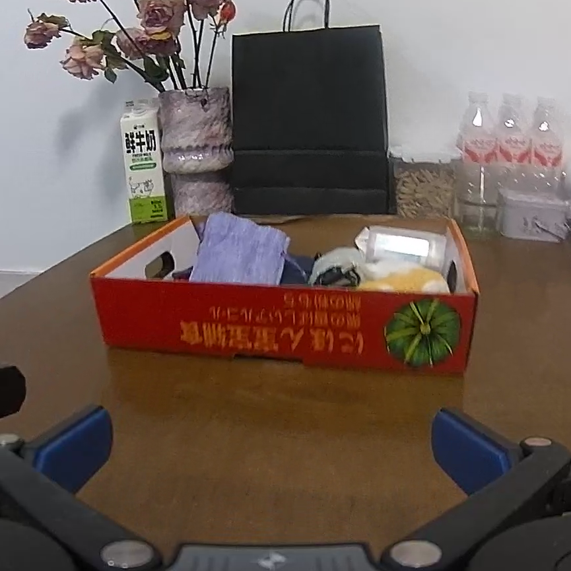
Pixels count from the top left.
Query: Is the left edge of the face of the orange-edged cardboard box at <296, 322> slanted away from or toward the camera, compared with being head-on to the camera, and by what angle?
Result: Away by 13°.
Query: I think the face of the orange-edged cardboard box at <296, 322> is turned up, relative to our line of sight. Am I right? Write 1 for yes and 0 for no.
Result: 0
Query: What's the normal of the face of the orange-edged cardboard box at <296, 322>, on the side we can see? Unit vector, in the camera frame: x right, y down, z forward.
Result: [-0.22, 0.42, -0.88]
